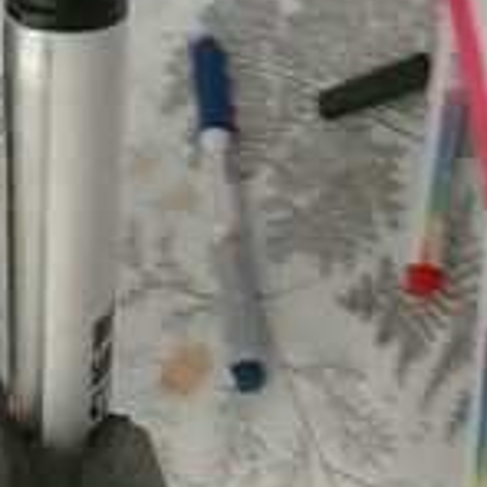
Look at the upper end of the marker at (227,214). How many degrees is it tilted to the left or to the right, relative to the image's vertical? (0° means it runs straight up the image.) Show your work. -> Ends: upper (204,37); lower (251,390)
Result: 8° left.
